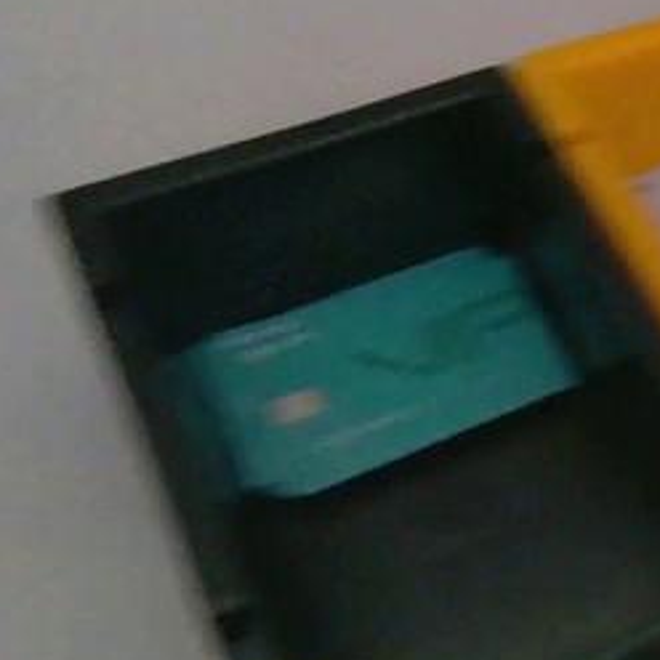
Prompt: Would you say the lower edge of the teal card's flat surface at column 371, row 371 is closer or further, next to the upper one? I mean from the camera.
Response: Closer.

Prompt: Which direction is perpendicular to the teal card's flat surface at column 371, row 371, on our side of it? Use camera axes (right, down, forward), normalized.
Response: x=-0.19, y=-0.49, z=-0.85

